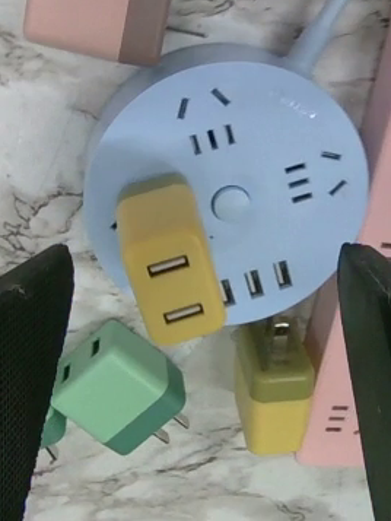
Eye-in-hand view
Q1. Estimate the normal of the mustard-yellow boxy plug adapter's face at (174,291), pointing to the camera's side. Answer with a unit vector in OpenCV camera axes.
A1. (0.13, 0.48, -0.87)

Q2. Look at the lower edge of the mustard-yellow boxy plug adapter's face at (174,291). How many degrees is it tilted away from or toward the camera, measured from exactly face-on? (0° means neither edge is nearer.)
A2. away by 32 degrees

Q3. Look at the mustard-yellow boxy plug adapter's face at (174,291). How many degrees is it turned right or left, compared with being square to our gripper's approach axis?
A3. right by 12 degrees

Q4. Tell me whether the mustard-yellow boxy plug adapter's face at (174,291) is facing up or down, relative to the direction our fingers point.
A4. up

